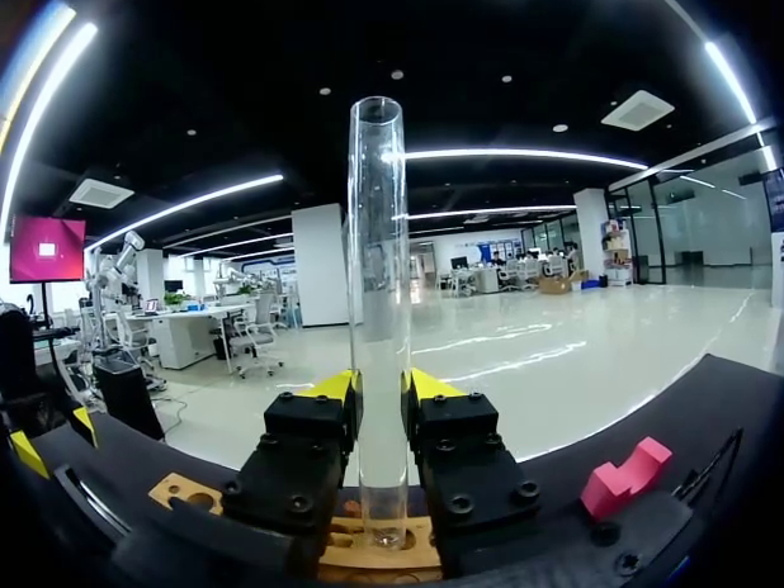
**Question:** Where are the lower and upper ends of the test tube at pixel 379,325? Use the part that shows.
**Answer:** 386,548 and 378,96

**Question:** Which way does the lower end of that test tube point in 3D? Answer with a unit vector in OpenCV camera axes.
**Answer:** [0.02, 1.00, 0.01]

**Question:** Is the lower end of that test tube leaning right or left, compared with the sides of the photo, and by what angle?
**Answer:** 1° right.

